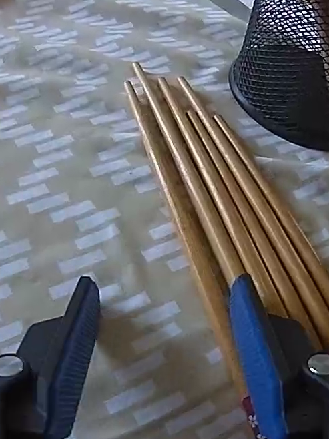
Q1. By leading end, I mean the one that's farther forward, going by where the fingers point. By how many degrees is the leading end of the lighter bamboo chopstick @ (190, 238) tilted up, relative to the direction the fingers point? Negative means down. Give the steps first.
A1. Ends: upper (131, 80); lower (247, 395)
Axis, lower to upper (right, down, forward): (-0.28, -0.82, 0.49)
Fingers: (-0.01, -0.35, 0.94)
Result: 39

